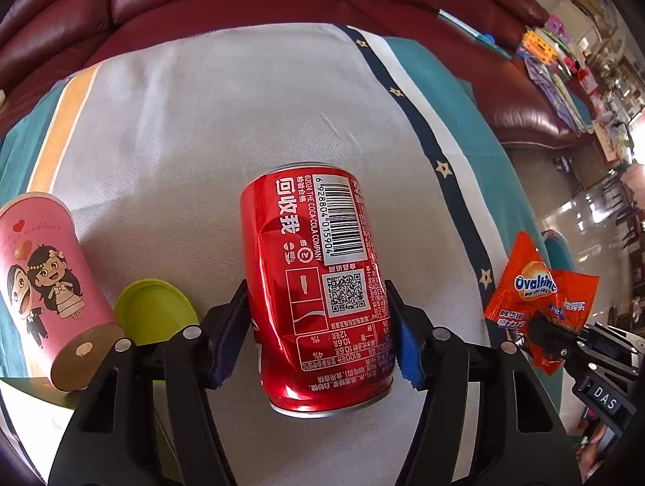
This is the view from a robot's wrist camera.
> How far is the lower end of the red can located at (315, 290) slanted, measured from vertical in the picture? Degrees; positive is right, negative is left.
7
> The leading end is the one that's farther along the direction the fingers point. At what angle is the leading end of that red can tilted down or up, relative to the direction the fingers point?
59° up
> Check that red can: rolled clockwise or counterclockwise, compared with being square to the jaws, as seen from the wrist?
Counterclockwise
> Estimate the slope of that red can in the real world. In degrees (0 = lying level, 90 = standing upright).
4°
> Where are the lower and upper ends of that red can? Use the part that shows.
(331, 415) and (300, 163)
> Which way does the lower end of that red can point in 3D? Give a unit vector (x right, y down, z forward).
x=0.13, y=0.97, z=-0.19
